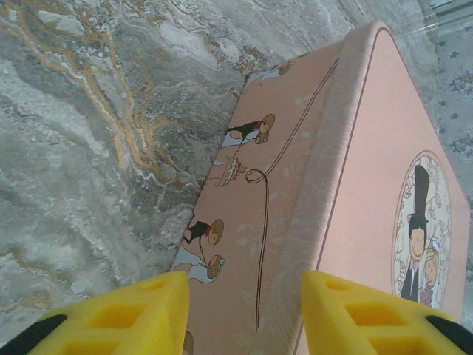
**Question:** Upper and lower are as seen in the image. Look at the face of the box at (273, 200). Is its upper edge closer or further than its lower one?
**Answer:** Further.

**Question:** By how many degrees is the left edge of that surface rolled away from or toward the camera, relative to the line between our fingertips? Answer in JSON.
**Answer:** {"direction": "away", "degrees": 43}

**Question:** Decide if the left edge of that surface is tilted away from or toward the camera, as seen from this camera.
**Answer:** Away.

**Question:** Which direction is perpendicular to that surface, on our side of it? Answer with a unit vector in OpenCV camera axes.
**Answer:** x=-0.69, y=-0.45, z=-0.56

